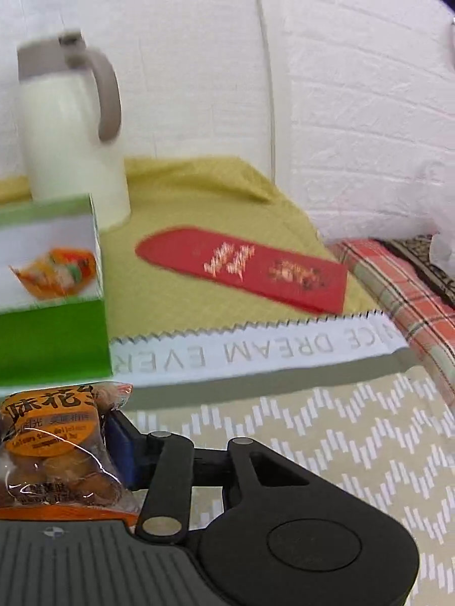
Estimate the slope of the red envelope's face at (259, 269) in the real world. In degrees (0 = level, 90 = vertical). 1 deg
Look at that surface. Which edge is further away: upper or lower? the upper edge
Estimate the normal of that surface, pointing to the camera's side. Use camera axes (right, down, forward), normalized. [0.07, -0.82, -0.57]
